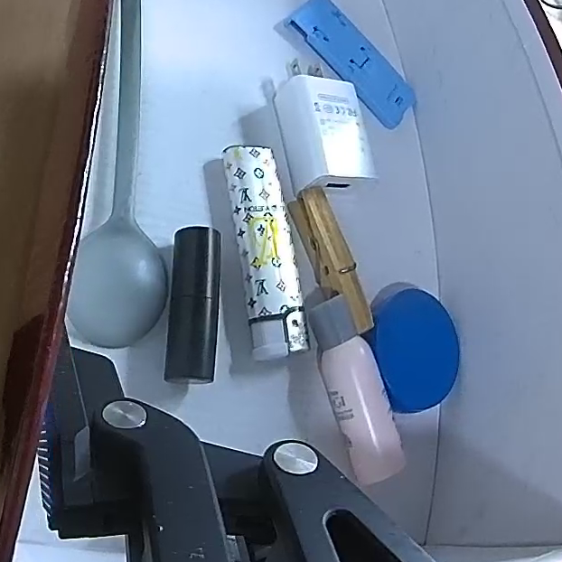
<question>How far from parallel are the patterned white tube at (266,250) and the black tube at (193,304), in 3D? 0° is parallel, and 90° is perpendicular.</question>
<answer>10 degrees</answer>
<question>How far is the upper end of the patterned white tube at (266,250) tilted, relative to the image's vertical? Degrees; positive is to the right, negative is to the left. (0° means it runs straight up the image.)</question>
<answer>-10</answer>
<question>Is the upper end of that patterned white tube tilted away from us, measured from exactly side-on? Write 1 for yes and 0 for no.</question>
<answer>1</answer>
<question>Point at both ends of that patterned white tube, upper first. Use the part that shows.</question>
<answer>(243,142) and (283,359)</answer>
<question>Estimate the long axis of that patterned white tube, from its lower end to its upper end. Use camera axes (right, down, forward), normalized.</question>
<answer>(-0.19, -0.96, 0.20)</answer>
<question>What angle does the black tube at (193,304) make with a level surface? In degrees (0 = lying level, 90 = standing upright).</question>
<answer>3 degrees</answer>
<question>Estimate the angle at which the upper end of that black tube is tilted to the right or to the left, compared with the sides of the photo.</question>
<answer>3 degrees to the right</answer>
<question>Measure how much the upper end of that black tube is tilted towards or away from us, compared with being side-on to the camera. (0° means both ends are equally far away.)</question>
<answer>13 degrees away from us</answer>
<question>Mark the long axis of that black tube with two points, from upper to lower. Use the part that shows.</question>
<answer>(196,226) and (187,383)</answer>
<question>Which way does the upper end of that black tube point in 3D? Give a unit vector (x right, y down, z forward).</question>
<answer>(-0.03, -0.97, 0.26)</answer>
